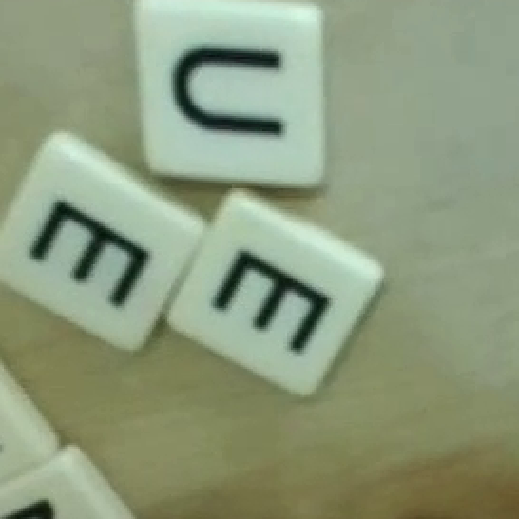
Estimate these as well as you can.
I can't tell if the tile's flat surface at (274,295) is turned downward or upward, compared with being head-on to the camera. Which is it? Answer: Down
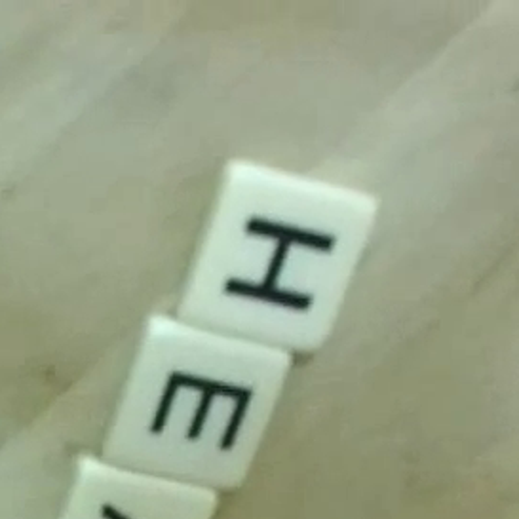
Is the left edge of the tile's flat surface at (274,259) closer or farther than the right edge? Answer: Closer
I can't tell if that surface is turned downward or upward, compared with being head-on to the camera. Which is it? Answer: Down
